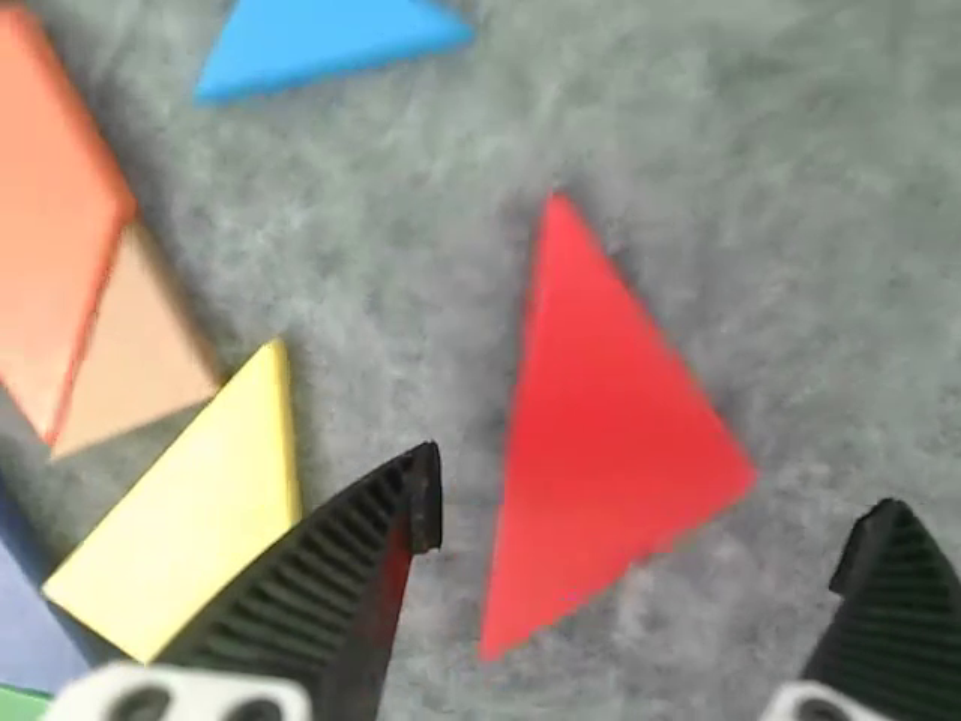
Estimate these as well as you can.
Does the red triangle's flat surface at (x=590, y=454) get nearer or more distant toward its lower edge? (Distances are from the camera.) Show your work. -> Normal (right, down, forward): [0.07, 0.24, -0.97]
Result: more distant
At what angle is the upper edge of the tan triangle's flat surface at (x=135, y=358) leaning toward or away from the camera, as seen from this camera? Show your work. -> Normal (right, down, forward): [0.07, 0.21, -0.98]
Result: toward by 13°
